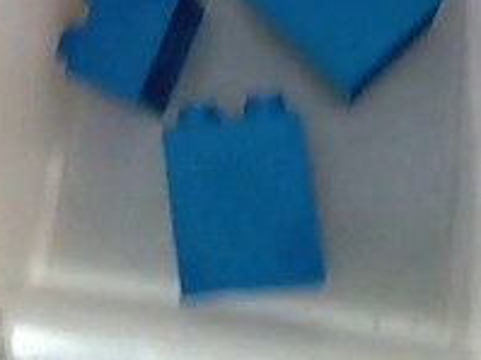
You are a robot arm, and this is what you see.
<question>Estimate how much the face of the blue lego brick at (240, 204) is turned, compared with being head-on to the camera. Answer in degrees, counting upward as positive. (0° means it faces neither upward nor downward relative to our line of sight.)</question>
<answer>2</answer>
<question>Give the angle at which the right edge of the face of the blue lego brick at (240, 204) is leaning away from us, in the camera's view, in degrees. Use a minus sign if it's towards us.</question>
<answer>-6</answer>
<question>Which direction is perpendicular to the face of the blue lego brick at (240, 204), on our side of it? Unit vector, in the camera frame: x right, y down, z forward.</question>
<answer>(-0.11, -0.05, -0.99)</answer>
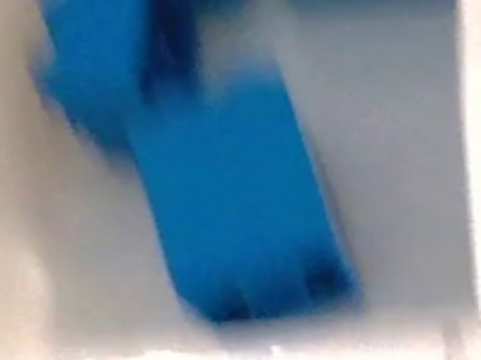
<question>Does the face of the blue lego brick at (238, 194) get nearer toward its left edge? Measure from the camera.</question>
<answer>nope</answer>
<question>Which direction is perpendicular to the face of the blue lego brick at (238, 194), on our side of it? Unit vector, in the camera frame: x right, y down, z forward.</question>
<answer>(-0.29, -0.41, -0.87)</answer>
